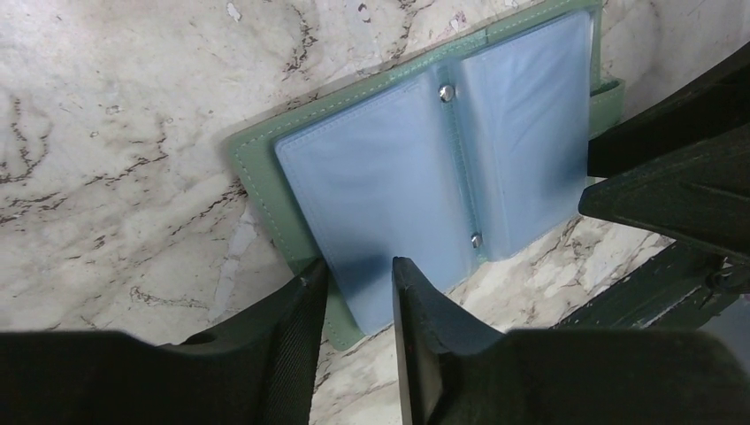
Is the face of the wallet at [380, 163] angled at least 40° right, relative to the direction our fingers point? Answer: no
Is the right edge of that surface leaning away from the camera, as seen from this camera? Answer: yes
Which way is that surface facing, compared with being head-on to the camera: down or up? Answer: down
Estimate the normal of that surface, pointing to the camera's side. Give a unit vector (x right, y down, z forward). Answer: (0.36, 0.36, -0.86)
